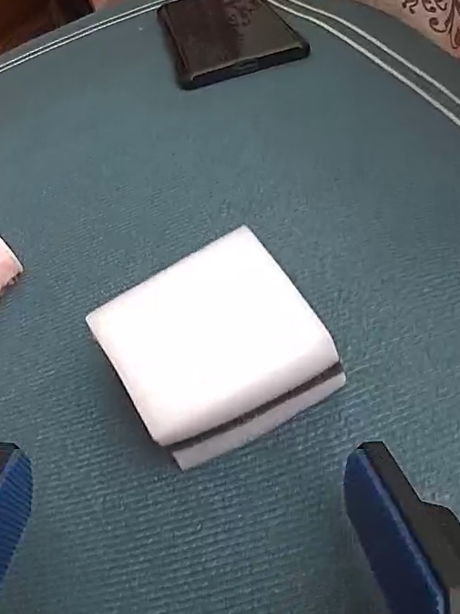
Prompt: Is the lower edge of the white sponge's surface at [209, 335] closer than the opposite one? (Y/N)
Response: Y

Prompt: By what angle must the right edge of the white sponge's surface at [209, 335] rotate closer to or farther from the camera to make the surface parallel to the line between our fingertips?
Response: turn it farther from the camera by 20 deg

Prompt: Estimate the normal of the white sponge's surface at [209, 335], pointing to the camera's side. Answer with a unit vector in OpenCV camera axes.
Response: (-0.28, -0.50, -0.82)

